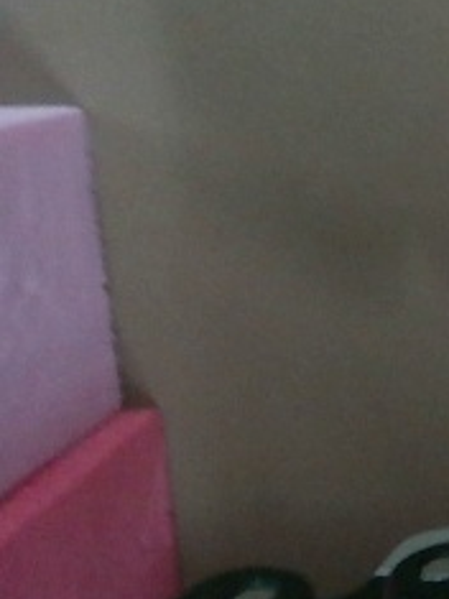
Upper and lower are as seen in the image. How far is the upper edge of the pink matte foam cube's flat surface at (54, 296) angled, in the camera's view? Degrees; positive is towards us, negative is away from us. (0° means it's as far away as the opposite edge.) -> 3
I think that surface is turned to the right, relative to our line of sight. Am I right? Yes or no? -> yes
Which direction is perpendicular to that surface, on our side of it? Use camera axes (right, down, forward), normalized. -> x=0.87, y=0.03, z=-0.49
